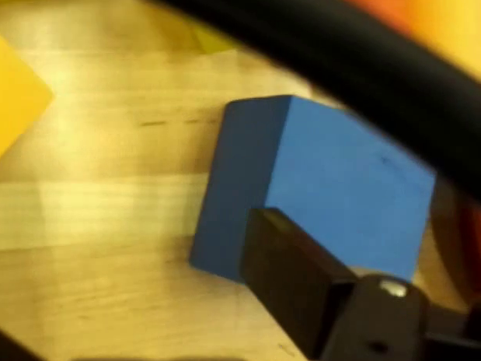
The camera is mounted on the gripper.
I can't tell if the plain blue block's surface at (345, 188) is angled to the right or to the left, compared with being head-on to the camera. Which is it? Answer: to the right
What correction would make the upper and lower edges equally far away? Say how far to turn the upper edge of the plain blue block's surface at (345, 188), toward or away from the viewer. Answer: turn it 4 degrees away from the viewer
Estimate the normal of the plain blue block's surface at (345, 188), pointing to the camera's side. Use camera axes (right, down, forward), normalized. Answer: x=0.61, y=0.04, z=-0.79
